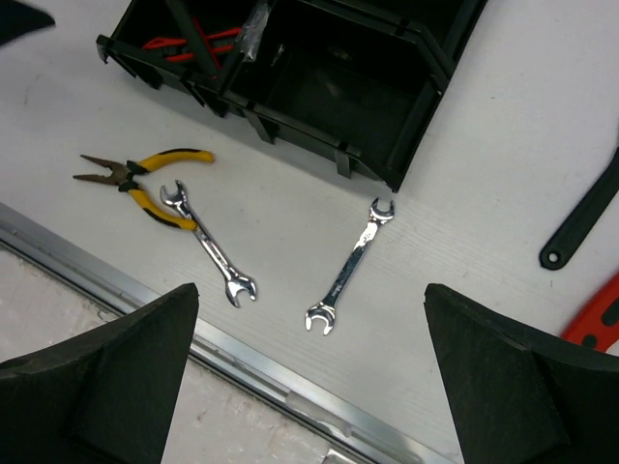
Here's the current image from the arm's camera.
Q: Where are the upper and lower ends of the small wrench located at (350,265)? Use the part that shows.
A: (388,198) and (312,332)
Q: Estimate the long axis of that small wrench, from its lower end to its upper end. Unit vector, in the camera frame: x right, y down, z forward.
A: x=0.50, y=-0.86, z=0.08
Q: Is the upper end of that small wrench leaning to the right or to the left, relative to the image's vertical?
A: To the right.
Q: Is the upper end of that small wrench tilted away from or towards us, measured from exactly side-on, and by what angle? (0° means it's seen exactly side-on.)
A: Away from us by 3°.
